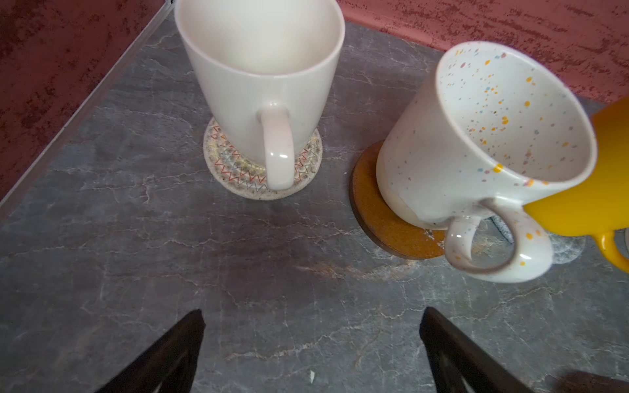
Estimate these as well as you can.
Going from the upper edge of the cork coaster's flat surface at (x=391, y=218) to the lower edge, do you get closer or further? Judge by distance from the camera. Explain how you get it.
Normal (right, down, forward): (0.15, -0.38, -0.91)
Result: closer
